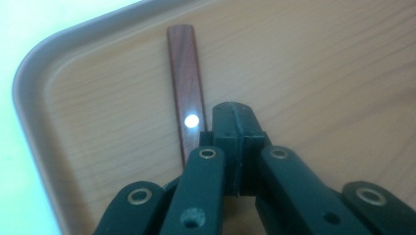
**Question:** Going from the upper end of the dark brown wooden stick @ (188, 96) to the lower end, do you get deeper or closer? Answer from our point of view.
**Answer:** Closer

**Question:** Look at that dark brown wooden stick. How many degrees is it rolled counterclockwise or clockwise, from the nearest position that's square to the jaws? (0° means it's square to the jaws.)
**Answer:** Counterclockwise by 7 deg

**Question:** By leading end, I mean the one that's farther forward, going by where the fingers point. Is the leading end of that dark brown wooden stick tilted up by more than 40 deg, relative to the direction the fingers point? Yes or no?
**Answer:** Yes

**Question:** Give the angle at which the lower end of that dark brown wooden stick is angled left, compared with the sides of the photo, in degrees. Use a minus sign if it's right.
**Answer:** -5

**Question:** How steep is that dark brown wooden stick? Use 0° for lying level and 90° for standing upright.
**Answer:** 5 deg

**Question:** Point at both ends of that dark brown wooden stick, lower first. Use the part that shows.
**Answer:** (193, 163) and (182, 24)

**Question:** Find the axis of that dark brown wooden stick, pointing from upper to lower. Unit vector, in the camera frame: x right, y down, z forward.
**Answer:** [0.10, 0.96, -0.26]

